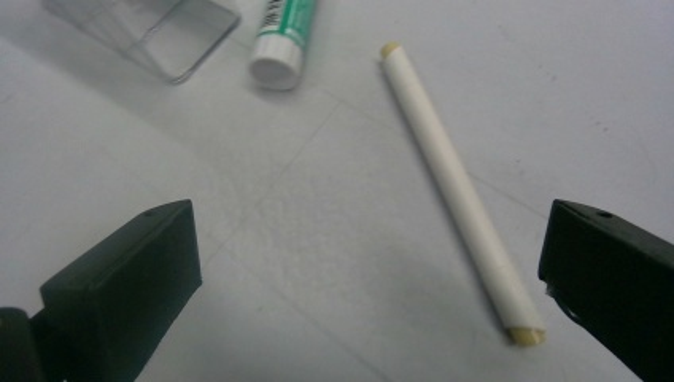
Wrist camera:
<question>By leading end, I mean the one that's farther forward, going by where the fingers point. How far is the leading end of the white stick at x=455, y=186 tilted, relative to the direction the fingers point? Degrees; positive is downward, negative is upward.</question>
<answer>-51</answer>
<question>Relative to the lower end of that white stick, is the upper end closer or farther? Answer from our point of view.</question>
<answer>farther</answer>
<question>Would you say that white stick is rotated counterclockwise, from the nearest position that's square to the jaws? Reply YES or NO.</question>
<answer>YES</answer>
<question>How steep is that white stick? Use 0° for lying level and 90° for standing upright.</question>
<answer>1°</answer>
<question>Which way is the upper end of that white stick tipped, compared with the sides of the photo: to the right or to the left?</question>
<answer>left</answer>
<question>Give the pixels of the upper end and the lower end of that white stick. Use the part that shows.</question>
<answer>x=386, y=45 and x=532, y=345</answer>
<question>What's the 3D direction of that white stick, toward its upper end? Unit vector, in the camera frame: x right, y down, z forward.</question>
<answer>[-0.31, -0.89, 0.34]</answer>
